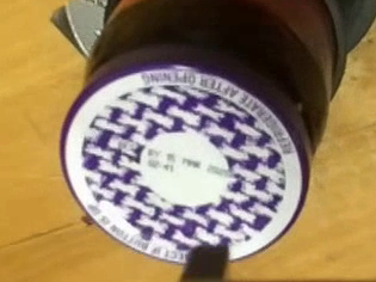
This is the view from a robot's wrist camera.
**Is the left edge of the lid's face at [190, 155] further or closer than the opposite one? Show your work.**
Normal (right, down, forward): [-0.21, 0.54, -0.81]
Result: further

